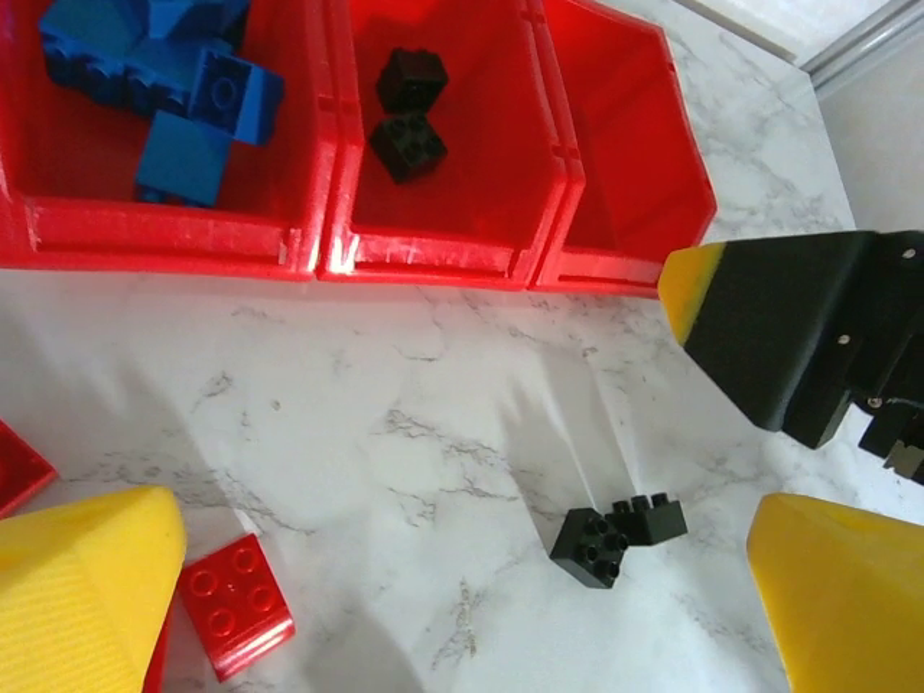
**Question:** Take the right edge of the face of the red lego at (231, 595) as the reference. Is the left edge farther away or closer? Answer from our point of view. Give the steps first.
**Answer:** Normal (right, down, forward): (0.54, -0.29, -0.79)
Result: closer

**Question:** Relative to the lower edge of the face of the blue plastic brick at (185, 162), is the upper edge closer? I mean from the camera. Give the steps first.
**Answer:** Normal (right, down, forward): (0.46, -0.27, -0.84)
Result: no

